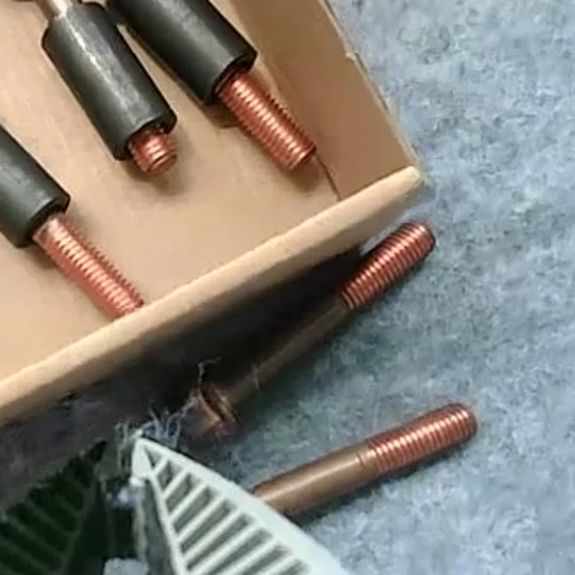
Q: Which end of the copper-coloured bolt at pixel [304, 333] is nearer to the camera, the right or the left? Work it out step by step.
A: Ends: right [431, 231]; left [183, 430]
Axis, left to right (right, down, forward): (0.75, -0.60, 0.28)
Result: left
